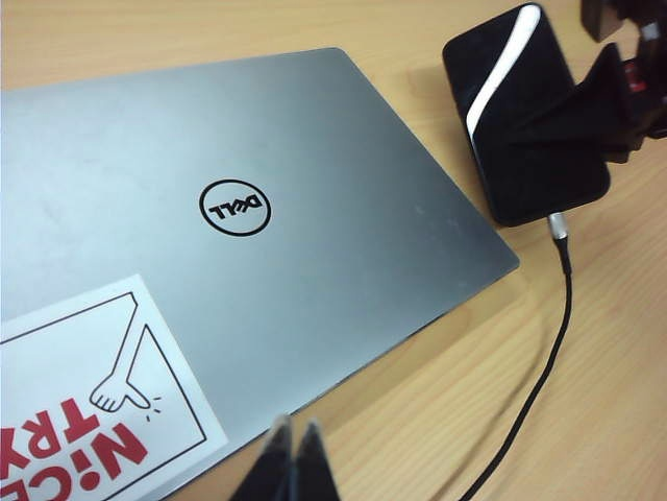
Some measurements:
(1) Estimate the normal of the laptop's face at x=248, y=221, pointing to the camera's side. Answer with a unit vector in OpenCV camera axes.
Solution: [0.33, -0.53, -0.78]
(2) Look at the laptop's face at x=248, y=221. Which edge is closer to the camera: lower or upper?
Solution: the lower edge
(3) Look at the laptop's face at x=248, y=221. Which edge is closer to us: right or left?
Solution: the left edge
